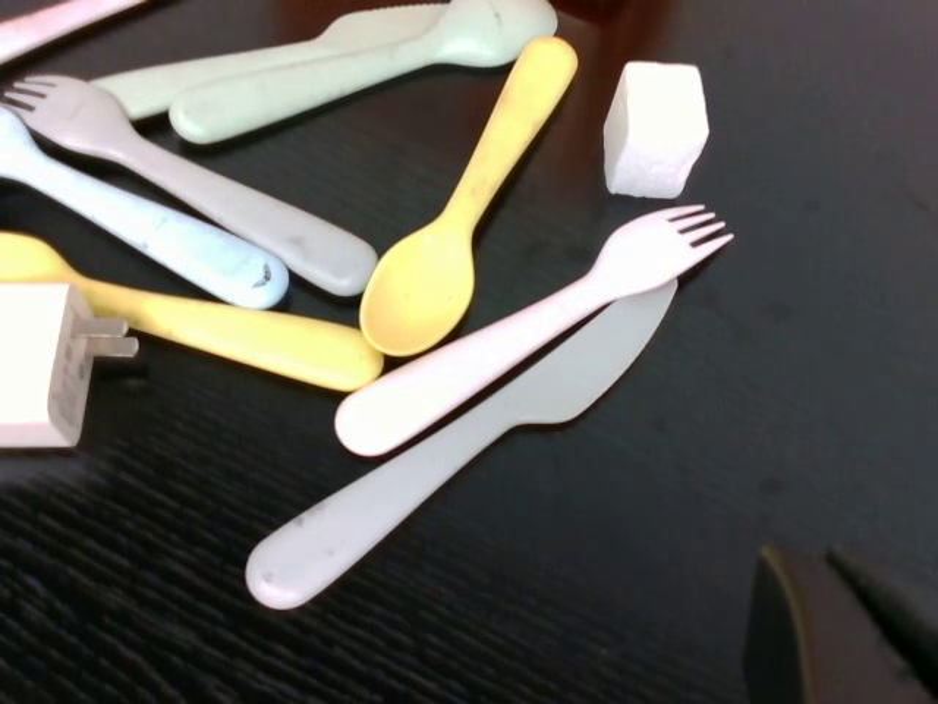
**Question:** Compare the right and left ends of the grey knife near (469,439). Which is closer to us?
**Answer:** left

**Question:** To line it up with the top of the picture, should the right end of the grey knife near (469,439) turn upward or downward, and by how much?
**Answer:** turn it 35° down

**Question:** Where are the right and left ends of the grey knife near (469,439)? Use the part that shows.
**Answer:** (682,292) and (250,591)

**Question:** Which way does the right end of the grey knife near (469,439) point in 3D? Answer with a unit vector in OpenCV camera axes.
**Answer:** (0.78, -0.50, 0.37)

